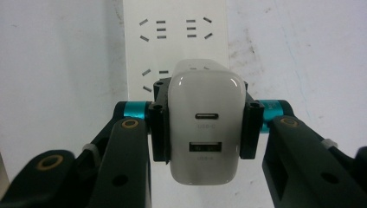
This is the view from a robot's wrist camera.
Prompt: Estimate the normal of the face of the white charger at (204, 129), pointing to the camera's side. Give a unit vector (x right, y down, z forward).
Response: (-0.02, 0.28, -0.96)

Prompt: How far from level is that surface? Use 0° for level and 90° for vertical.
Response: 17 deg.

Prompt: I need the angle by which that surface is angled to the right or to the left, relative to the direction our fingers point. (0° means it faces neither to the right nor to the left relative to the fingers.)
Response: To the left by 1 deg.

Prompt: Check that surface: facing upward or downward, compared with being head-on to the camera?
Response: Downward.

